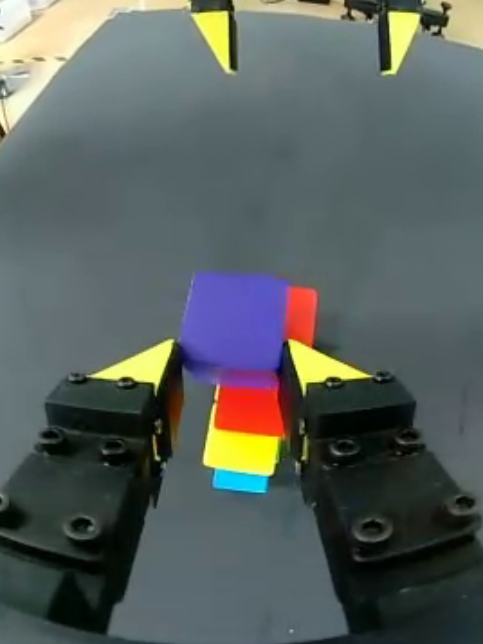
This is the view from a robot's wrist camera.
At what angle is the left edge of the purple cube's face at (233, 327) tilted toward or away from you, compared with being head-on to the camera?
3° away from me

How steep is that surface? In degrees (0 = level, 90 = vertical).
1°

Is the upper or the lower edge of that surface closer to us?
The lower edge

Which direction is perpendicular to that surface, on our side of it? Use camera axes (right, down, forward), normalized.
[-0.04, -0.33, -0.94]

